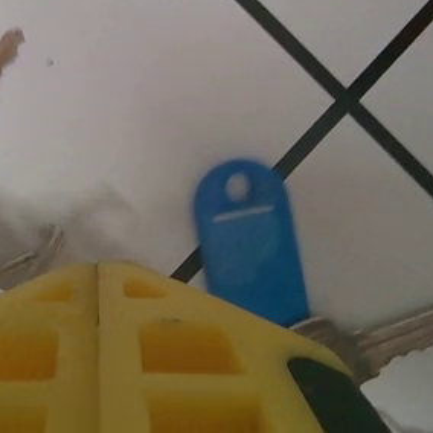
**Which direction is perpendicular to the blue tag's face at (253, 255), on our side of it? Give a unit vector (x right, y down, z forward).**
x=0.26, y=0.15, z=-0.95

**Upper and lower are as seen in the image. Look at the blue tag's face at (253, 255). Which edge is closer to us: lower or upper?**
Upper.

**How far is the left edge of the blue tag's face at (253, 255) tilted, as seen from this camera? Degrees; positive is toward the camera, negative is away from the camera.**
19

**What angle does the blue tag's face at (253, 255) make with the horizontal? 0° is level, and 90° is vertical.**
1 deg.

